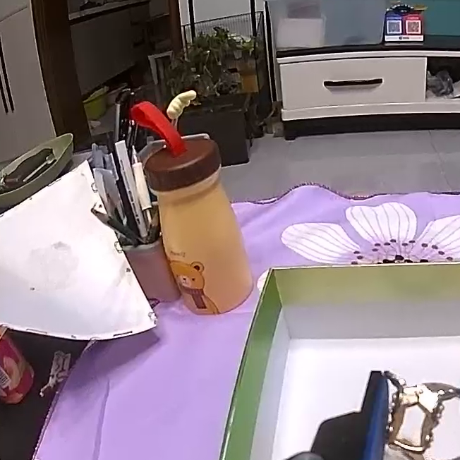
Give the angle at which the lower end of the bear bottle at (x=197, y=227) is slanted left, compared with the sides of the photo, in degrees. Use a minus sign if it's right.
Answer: -15
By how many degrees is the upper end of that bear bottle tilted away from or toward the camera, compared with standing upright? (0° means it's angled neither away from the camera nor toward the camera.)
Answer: 4 degrees away from the camera
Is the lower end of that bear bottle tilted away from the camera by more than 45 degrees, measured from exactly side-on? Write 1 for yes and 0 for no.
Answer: 0
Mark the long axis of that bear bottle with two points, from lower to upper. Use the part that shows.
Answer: (x=222, y=312) and (x=177, y=140)
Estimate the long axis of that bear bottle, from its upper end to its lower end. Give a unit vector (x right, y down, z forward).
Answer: [0.22, 0.87, 0.44]
